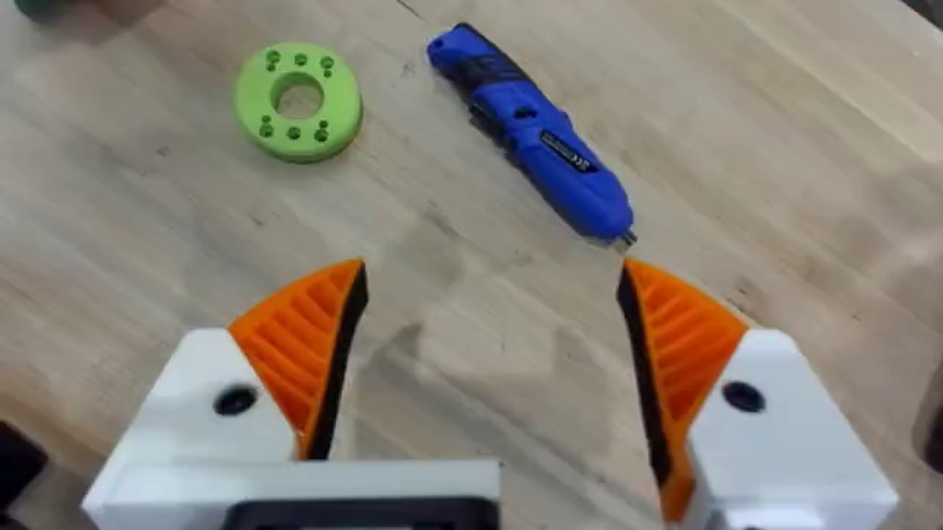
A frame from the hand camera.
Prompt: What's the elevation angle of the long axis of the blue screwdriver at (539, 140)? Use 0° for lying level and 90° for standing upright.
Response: 2 deg.

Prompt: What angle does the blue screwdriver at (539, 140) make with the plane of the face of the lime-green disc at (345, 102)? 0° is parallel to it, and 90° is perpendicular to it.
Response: 2 deg.

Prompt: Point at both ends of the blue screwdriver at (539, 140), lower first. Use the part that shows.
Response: (629, 246) and (444, 29)

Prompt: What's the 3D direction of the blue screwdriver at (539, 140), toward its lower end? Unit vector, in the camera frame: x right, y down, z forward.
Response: (0.63, 0.77, -0.07)

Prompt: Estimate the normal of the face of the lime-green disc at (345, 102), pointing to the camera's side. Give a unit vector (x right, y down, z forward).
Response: (0.14, -0.15, -0.98)

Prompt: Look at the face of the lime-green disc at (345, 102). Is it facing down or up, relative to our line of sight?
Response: Up.

